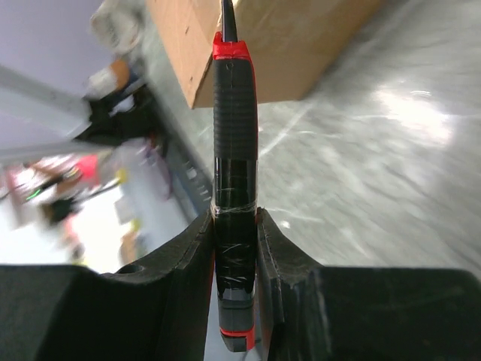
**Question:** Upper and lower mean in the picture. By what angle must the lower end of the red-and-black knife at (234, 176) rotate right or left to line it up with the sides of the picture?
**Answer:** Turn it 1 degree left.

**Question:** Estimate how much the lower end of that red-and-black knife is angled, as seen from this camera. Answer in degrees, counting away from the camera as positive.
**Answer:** 10

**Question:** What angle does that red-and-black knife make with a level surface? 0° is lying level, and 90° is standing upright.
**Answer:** 6 degrees.

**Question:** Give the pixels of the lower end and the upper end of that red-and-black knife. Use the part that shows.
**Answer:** (238, 351) and (231, 0)

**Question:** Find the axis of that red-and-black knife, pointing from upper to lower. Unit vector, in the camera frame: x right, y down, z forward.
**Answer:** (0.02, 0.99, 0.13)

